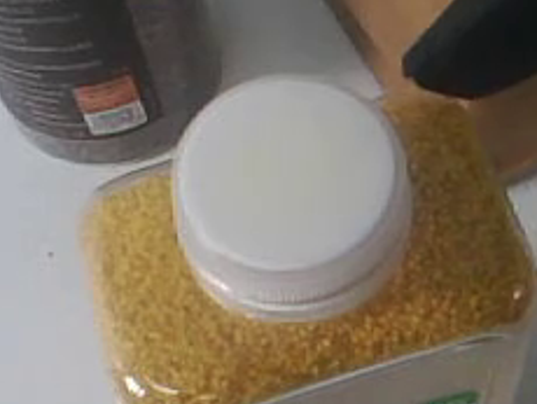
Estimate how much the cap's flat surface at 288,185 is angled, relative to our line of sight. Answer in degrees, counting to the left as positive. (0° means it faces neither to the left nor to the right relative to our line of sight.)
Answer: 6
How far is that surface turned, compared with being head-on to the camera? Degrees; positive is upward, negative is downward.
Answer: 29
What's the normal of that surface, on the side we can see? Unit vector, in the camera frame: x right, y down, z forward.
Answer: [-0.10, -0.48, -0.87]
